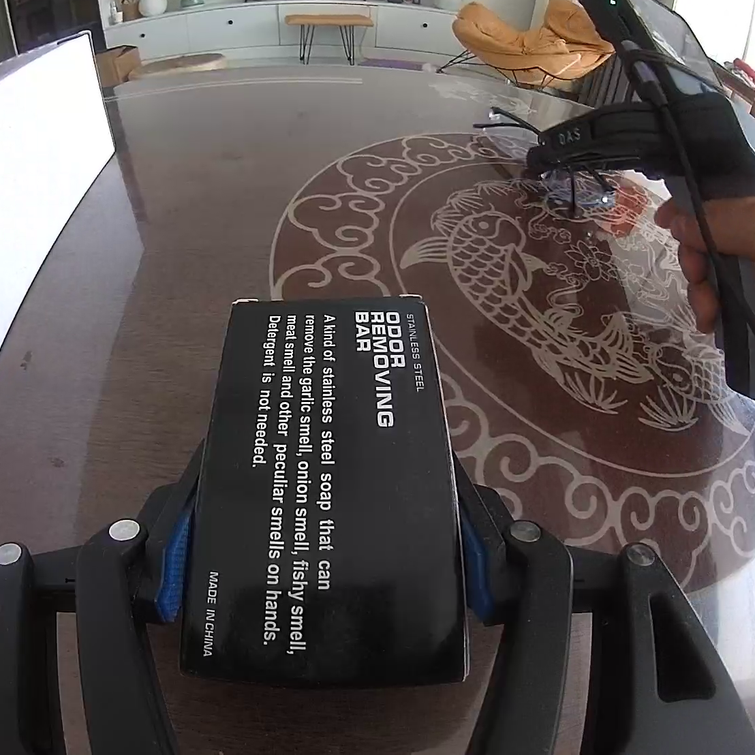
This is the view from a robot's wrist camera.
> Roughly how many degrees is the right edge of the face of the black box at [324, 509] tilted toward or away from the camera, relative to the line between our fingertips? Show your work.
Normal (right, down, forward): x=0.08, y=-0.59, z=-0.80
Line between the fingertips: x=0.99, y=0.00, z=0.15
Result: 2 deg toward
